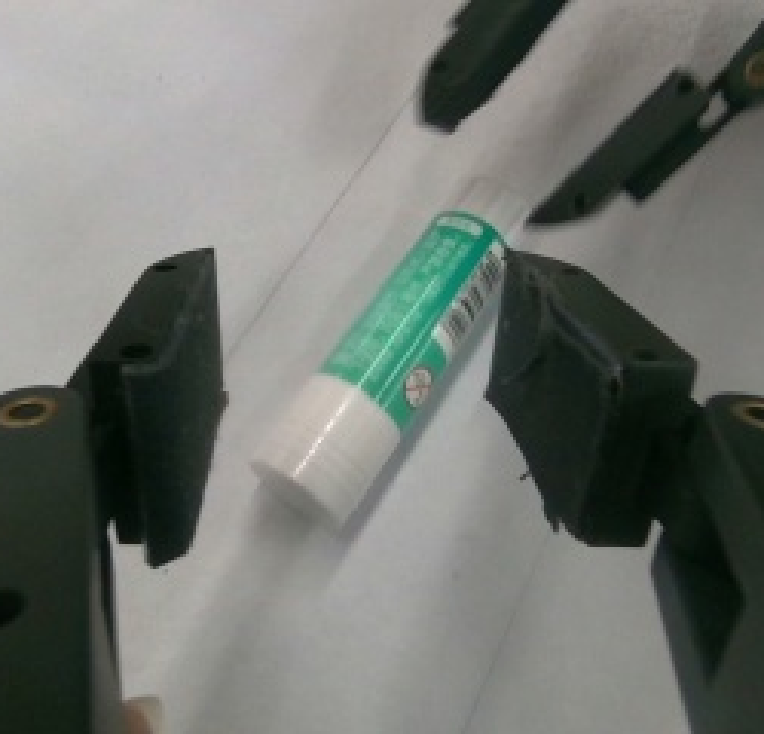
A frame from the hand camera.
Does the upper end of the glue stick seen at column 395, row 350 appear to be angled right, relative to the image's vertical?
yes
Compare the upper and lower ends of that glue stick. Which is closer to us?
the lower end
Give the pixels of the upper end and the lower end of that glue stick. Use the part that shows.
column 507, row 190 and column 287, row 502
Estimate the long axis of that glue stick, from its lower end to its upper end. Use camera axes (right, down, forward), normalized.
[0.54, -0.76, 0.37]
